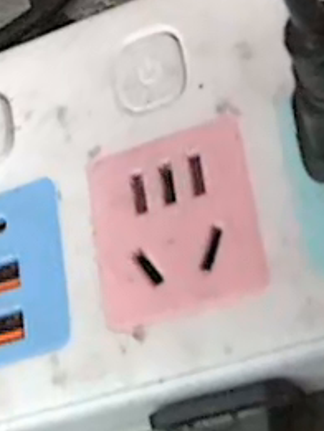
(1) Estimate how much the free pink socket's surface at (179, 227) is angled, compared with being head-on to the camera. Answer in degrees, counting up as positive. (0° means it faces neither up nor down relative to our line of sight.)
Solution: 16
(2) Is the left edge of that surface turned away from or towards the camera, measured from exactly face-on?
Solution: away from the camera
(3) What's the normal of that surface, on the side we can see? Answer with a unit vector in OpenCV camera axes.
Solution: x=-0.41, y=-0.25, z=-0.87
